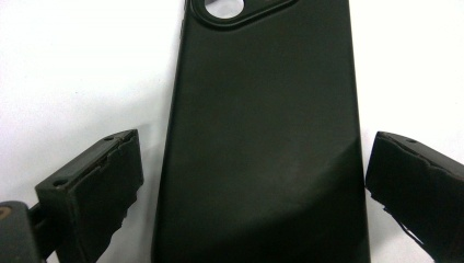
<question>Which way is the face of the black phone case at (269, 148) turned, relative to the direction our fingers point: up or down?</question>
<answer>up</answer>
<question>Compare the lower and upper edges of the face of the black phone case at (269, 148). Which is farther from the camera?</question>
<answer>upper</answer>
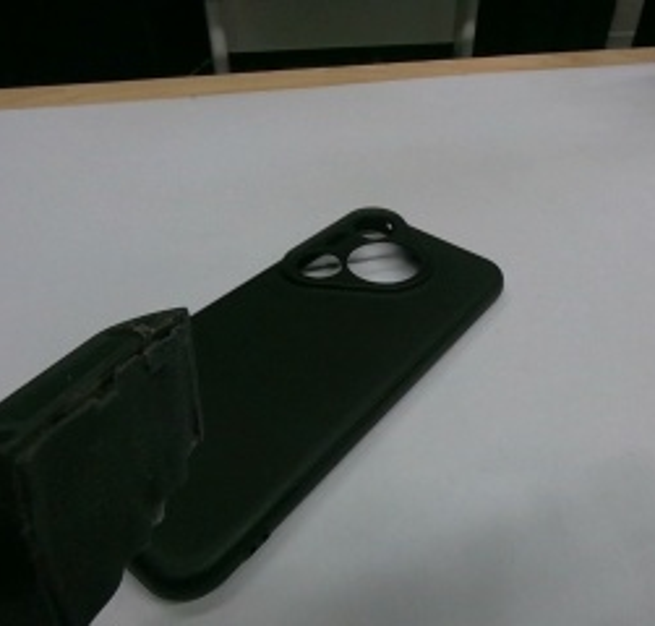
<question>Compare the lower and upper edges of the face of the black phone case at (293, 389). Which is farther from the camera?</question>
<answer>upper</answer>
